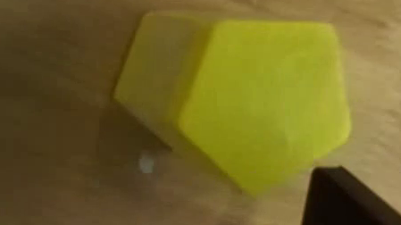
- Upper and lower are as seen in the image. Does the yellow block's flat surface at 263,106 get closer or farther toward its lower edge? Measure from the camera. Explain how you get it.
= Normal (right, down, forward): x=0.41, y=0.17, z=-0.89
Result: farther
